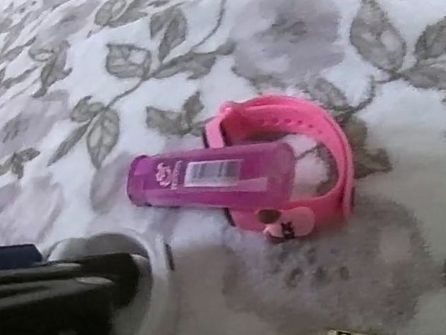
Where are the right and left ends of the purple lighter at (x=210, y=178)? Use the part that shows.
(x=294, y=177) and (x=127, y=183)
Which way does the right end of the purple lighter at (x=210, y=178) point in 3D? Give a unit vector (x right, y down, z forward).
(0.69, -0.03, -0.72)
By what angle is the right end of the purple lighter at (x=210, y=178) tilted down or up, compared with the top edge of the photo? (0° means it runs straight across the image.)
2° up
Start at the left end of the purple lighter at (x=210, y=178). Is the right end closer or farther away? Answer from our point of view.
Closer
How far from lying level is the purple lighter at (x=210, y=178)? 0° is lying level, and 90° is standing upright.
20°
